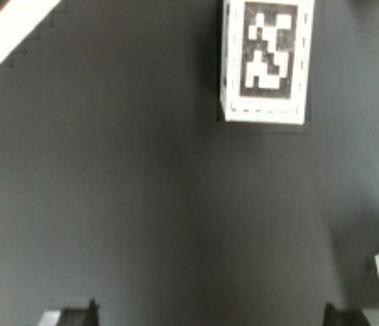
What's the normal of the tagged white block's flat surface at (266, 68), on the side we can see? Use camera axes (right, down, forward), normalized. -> (-0.05, 0.24, -0.97)
